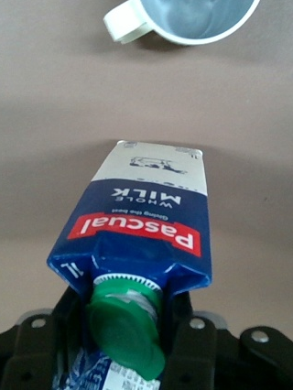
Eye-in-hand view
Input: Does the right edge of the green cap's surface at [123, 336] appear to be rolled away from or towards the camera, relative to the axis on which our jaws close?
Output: Towards.
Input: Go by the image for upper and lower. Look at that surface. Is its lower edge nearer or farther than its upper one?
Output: Farther.
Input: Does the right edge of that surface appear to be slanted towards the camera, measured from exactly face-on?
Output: Yes.
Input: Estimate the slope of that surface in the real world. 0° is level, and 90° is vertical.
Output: 19 deg.
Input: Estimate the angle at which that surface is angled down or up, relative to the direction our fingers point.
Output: Down by 10 deg.
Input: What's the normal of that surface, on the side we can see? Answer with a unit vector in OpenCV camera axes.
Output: x=-0.38, y=0.31, z=-0.87
